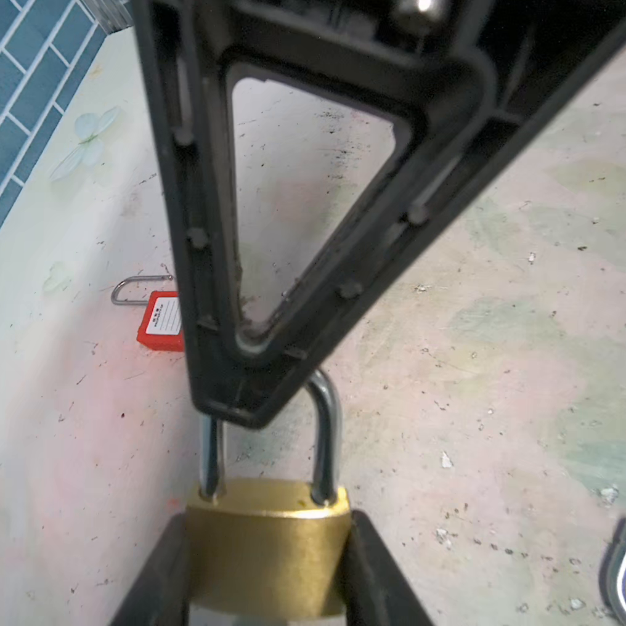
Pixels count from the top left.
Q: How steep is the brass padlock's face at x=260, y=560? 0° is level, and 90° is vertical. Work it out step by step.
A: Normal (right, down, forward): (-0.01, 0.15, -0.99)
Up: (-0.32, -0.41, -0.85)
Result: 38 degrees
